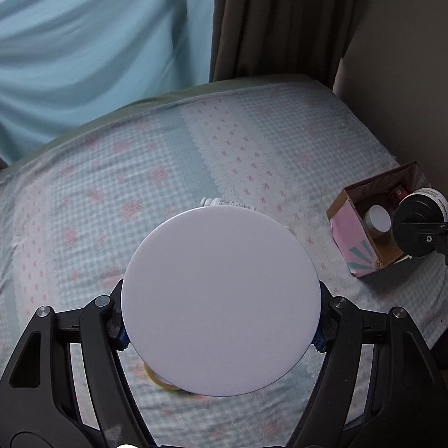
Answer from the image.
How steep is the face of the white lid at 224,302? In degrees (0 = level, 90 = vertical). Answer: 7 degrees
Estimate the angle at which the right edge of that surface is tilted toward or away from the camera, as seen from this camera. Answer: away by 1 degree
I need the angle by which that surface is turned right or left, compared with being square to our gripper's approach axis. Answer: 0 degrees
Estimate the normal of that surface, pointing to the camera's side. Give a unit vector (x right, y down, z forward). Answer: (0.02, -0.29, -0.96)
